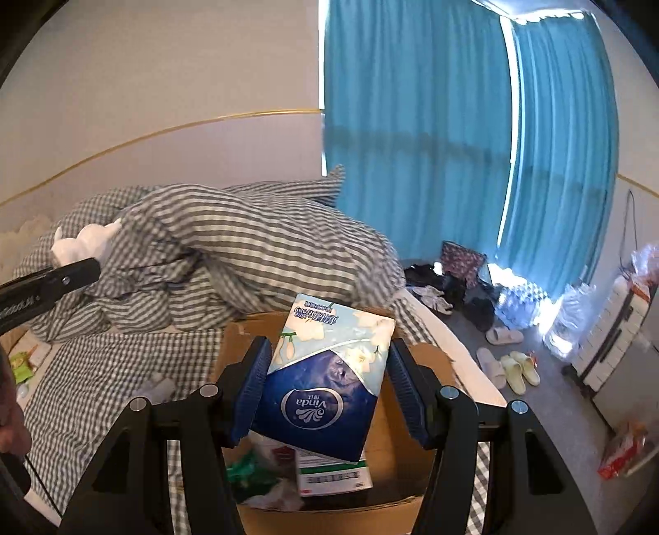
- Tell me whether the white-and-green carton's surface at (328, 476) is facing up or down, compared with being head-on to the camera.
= Up.
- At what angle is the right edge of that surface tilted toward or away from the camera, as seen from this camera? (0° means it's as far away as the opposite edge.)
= Toward by 3°.
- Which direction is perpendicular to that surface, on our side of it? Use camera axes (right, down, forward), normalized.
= [-0.04, -0.88, -0.47]
